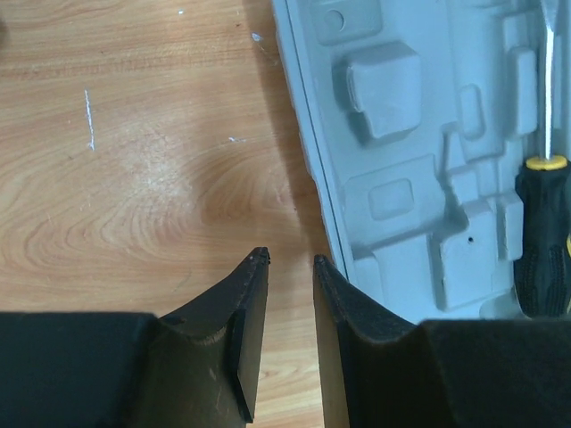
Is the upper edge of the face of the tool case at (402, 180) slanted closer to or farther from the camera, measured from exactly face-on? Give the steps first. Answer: Normal (right, down, forward): (0.16, 0.22, -0.96)
Result: closer
